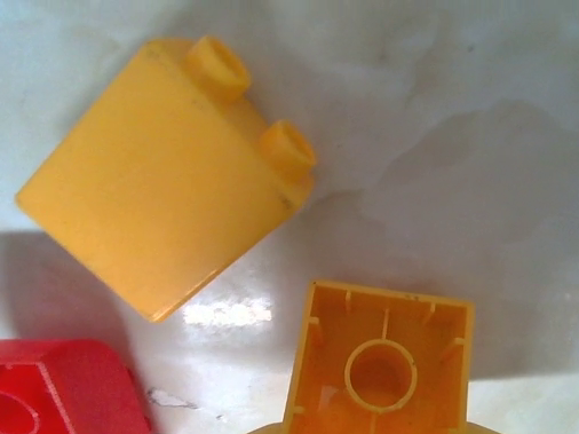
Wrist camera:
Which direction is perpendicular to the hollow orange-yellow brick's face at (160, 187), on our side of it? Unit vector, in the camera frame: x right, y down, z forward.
(-0.22, 0.33, -0.92)
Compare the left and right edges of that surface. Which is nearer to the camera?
right
